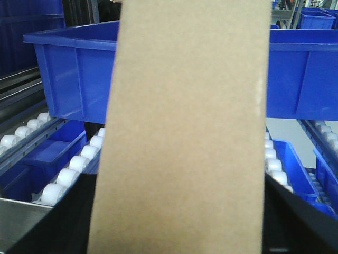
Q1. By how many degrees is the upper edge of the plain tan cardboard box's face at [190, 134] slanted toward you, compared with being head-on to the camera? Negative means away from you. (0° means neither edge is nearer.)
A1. -2

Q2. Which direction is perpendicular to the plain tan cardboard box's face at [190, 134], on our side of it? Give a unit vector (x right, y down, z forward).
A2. (-0.07, -0.06, -1.00)

